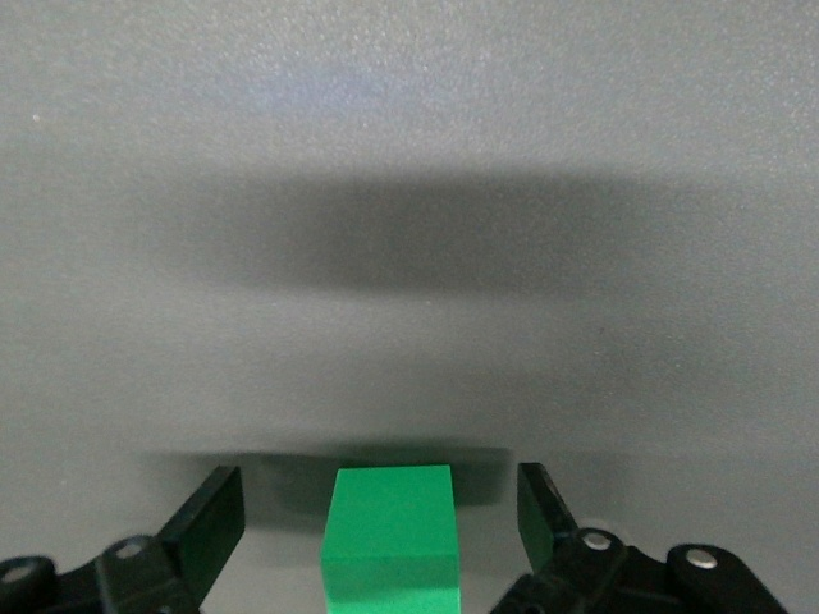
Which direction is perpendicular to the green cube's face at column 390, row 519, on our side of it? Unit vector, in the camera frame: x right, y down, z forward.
(-0.05, -0.91, -0.40)

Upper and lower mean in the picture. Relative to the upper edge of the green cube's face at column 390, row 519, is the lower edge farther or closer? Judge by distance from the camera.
closer

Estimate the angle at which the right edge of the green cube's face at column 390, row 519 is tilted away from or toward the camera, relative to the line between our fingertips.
2° toward

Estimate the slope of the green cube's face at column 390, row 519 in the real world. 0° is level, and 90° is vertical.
85°

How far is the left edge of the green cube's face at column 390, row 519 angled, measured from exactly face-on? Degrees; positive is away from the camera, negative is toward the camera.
6

